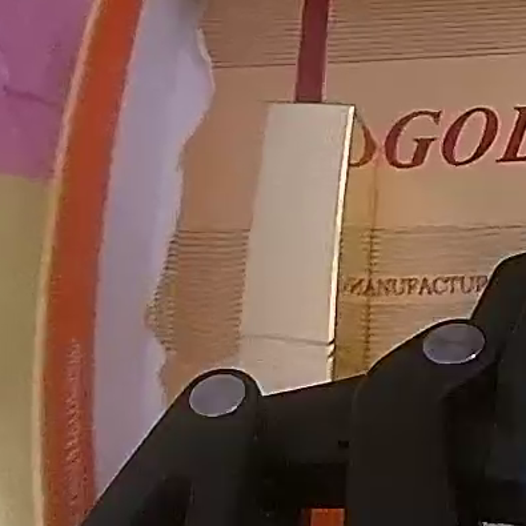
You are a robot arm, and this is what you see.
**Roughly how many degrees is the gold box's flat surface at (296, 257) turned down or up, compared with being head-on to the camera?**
up by 17°

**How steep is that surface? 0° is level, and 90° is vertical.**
1°

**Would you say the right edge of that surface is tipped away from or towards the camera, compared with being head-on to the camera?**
towards the camera

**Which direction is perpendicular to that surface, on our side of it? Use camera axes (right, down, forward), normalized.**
[-0.41, -0.27, -0.87]

